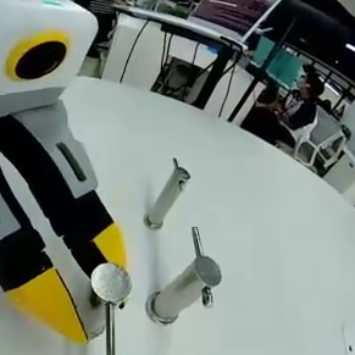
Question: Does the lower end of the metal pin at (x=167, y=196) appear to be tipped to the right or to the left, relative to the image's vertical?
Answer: Left

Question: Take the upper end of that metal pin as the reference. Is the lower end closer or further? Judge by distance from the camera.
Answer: Further

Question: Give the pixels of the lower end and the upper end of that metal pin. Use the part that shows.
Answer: (x=148, y=227) and (x=186, y=166)

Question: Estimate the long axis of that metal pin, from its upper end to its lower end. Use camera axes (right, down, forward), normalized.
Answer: [-0.44, 0.72, 0.54]

